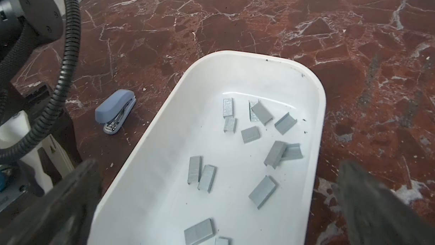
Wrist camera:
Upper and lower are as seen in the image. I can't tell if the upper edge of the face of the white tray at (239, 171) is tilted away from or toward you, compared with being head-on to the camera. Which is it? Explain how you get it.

Normal (right, down, forward): [-0.28, -0.53, -0.80]
Result: away

